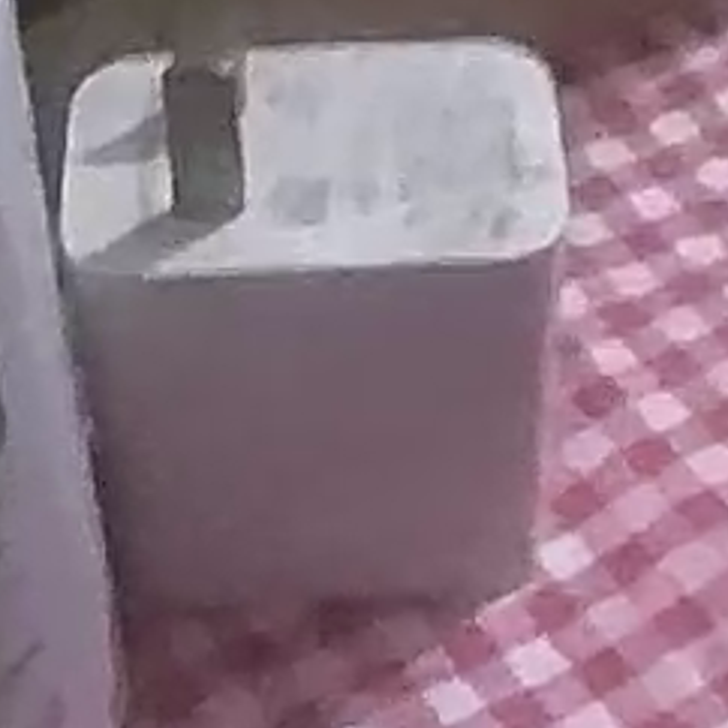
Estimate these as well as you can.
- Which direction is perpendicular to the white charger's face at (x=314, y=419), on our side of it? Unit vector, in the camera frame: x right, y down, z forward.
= (0.07, 0.73, -0.68)
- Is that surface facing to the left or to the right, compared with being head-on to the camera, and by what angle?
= 5° right.
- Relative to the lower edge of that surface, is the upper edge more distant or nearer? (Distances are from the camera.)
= Nearer.
